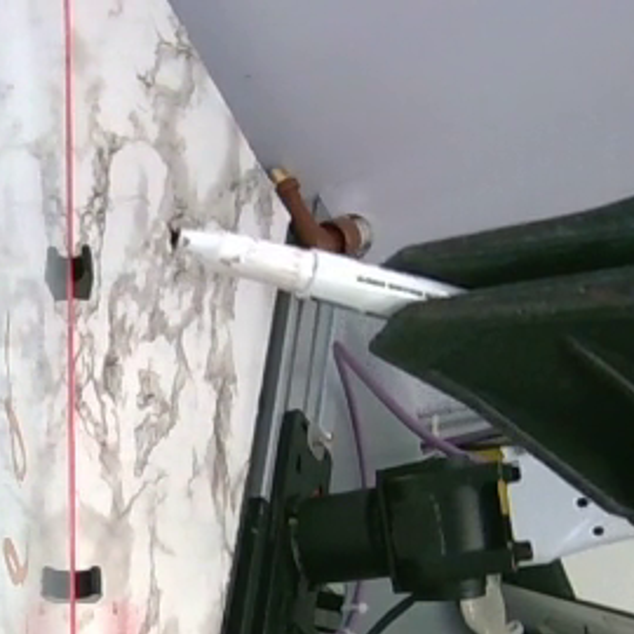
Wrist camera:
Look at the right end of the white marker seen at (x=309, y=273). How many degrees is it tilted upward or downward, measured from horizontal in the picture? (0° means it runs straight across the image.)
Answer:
down by 14°
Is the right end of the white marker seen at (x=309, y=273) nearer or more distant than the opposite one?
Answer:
more distant
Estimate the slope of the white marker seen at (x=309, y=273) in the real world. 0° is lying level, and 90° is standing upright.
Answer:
38°
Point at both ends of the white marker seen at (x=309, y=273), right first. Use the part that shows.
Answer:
(x=452, y=309) and (x=174, y=239)
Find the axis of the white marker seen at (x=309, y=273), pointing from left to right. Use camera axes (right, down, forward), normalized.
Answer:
(0.88, 0.25, 0.40)
